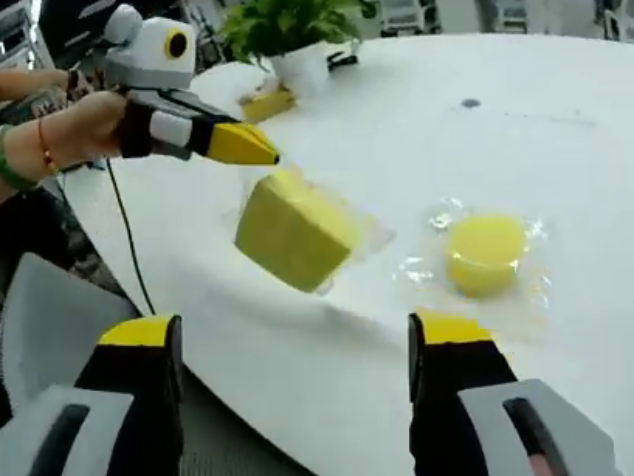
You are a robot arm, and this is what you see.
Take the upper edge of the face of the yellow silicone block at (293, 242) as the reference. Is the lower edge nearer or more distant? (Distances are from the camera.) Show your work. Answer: Normal (right, down, forward): (-0.35, 0.45, -0.82)
Result: more distant
